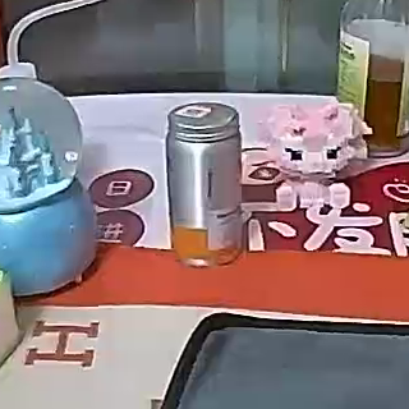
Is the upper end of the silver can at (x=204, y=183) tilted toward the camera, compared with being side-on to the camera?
yes
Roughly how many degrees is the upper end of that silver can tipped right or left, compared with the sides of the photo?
2° left
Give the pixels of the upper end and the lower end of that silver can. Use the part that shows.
(x=202, y=101) and (x=207, y=264)
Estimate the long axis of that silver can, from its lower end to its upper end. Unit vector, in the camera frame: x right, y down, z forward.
(-0.04, -0.91, -0.42)
